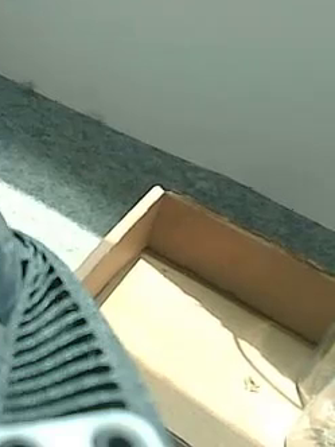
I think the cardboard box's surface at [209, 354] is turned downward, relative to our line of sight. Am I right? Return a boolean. False
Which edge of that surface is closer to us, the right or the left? The left edge.
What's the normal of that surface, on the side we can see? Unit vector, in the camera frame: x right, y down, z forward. (0.38, -0.76, -0.53)
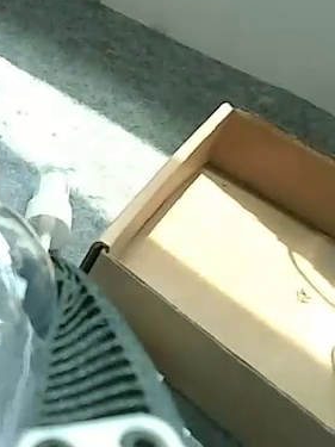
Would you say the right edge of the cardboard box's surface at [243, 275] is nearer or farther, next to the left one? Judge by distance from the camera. Farther.
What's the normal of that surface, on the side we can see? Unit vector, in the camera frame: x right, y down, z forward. (0.41, -0.62, -0.67)
